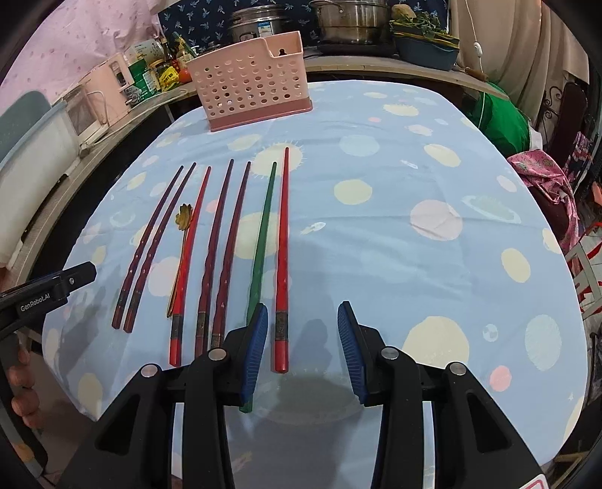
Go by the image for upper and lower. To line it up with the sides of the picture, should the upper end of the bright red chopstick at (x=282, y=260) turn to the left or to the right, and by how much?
turn it left by 1 degree

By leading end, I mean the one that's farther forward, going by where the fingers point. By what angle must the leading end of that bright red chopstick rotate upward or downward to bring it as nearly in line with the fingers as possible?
turn it down by 40 degrees

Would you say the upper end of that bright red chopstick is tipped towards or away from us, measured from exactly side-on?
away

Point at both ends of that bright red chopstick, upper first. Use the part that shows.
(x=287, y=147) and (x=281, y=372)

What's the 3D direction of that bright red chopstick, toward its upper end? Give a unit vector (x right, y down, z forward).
(-0.02, -0.80, 0.60)

